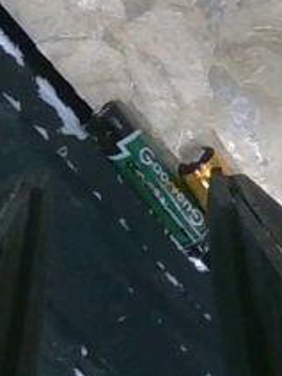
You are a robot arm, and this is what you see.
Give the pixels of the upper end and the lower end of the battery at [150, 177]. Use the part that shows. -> [99, 108] and [203, 247]
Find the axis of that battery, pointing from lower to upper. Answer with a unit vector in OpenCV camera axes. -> x=-0.59, y=-0.78, z=-0.19
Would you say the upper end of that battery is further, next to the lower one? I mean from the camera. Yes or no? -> no
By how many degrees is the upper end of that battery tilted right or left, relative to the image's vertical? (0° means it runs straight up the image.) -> 37 deg left
